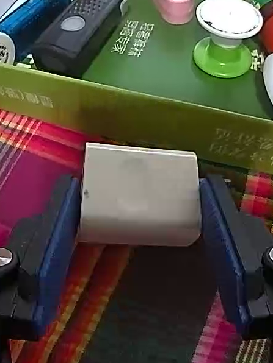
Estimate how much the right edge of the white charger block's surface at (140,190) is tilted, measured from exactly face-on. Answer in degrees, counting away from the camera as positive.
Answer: 9
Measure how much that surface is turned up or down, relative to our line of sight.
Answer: 20 degrees up
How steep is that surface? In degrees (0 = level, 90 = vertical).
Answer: 12 degrees
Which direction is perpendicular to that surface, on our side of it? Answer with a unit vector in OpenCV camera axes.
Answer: x=0.13, y=-0.36, z=-0.92
